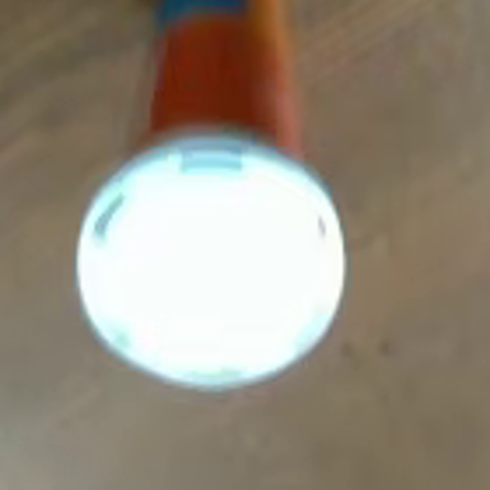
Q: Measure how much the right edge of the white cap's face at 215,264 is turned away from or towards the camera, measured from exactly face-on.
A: 6° towards
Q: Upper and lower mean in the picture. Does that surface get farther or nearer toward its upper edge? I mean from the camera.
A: nearer
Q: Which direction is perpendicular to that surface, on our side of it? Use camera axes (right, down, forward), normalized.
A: (-0.06, 0.46, -0.89)
